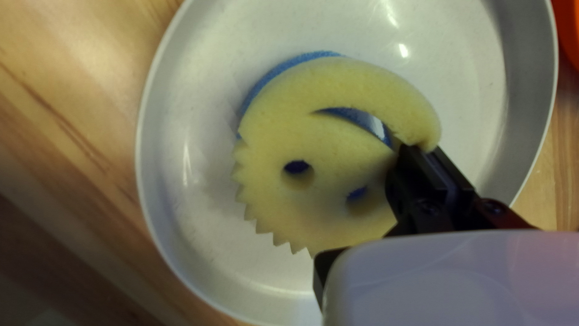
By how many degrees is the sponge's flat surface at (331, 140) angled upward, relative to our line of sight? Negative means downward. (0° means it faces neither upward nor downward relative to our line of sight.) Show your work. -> Normal (right, down, forward): [0.02, 0.47, -0.88]
Result: -24
